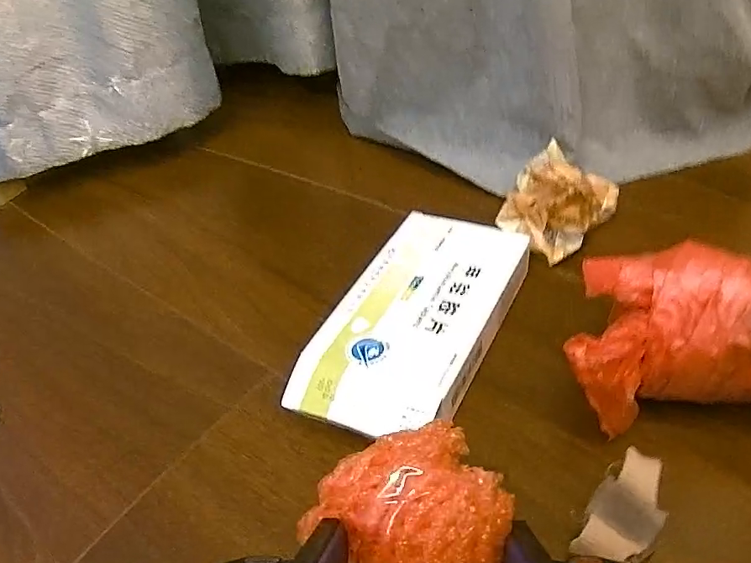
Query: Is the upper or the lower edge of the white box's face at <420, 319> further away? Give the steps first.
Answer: Normal (right, down, forward): (-0.13, -0.76, -0.64)
Result: Upper.
